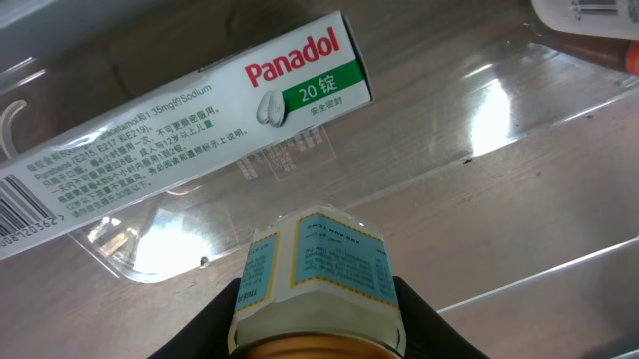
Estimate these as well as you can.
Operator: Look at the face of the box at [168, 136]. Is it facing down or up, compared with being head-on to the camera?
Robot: down
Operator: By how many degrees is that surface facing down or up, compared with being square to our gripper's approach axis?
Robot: down by 4 degrees
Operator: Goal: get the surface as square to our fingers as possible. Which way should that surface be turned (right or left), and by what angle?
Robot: turn it left by 7 degrees
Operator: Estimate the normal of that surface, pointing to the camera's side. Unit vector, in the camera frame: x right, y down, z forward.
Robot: (0.11, 0.50, -0.86)
